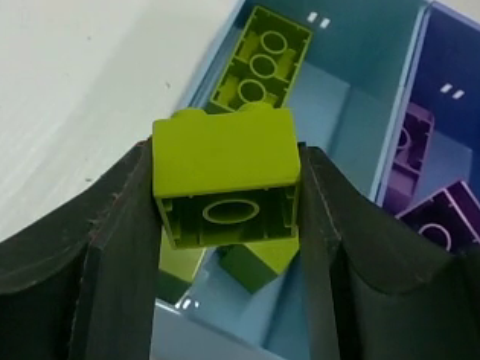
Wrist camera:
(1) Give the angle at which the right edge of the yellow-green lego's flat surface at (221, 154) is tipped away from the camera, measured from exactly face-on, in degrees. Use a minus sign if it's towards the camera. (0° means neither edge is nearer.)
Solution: -5
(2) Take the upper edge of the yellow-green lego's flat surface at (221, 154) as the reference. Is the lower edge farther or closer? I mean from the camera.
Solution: Closer
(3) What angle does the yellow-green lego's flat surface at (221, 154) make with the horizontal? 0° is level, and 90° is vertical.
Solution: 19°
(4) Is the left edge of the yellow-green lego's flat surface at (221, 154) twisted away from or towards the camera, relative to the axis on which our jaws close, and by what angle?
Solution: 1° away
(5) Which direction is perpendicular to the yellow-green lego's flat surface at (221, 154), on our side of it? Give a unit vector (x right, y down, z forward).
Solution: [-0.05, -0.47, -0.88]
